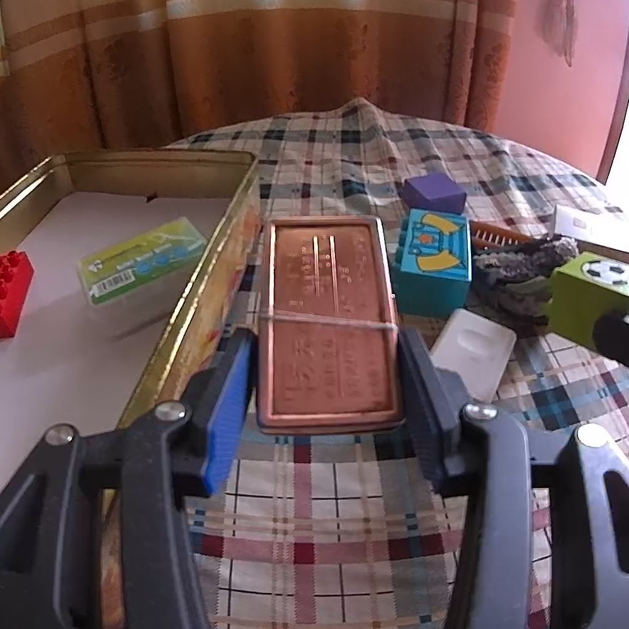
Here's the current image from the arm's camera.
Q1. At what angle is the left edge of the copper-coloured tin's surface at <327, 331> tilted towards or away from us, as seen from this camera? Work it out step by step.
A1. Normal (right, down, forward): (0.04, -0.41, -0.91)
Result: towards us by 4 deg

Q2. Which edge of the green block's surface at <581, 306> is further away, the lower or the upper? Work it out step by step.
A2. Normal (right, down, forward): (-0.85, 0.33, -0.40)
Result: the lower edge

